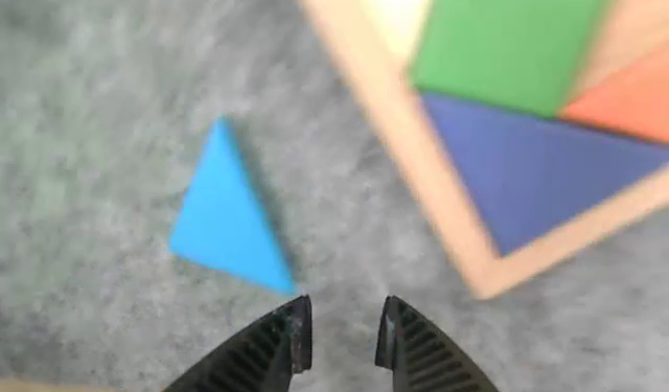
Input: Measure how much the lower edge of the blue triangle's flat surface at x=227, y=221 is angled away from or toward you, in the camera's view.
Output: away from me by 23 degrees
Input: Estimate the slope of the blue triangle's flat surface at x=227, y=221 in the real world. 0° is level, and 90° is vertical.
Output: 6 degrees
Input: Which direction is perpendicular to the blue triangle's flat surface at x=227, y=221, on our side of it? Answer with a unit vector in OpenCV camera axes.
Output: [-0.02, 0.32, -0.95]
